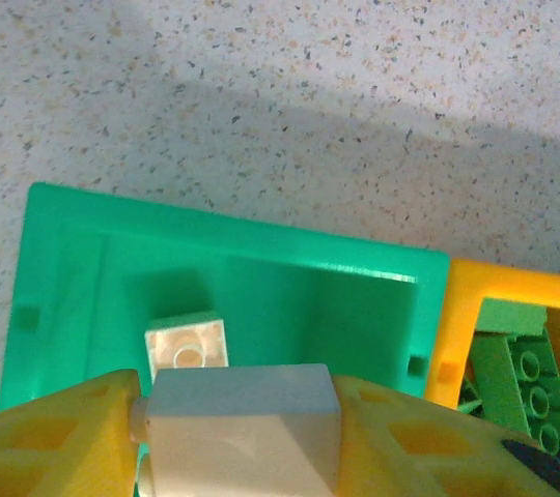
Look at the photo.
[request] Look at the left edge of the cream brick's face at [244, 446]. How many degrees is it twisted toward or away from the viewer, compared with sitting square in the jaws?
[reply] toward the viewer by 1°
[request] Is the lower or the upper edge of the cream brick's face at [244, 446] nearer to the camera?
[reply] the upper edge
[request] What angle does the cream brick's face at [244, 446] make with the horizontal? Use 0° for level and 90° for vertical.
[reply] 16°
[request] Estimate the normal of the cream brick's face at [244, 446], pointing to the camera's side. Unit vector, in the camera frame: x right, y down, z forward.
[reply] x=0.11, y=0.30, z=-0.95
